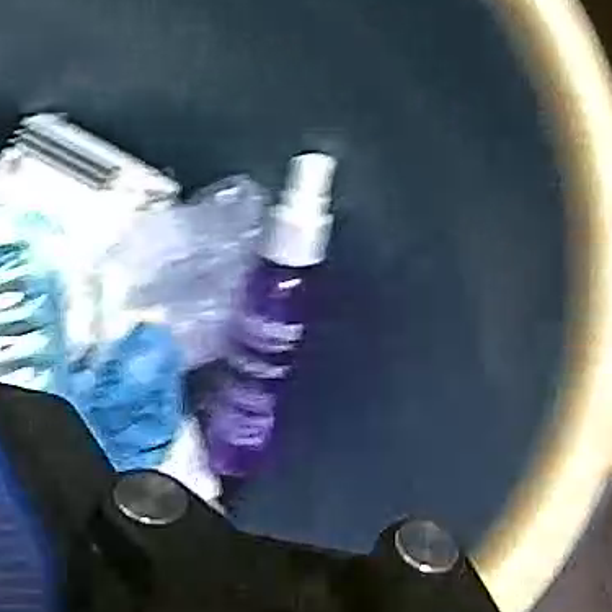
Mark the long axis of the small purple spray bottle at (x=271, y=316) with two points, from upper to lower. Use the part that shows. (x=313, y=151) and (x=216, y=477)
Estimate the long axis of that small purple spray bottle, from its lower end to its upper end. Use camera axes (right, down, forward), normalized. (0.27, -0.94, -0.23)
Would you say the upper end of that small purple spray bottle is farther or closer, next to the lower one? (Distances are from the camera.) closer
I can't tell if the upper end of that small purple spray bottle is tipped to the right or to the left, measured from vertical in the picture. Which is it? to the right
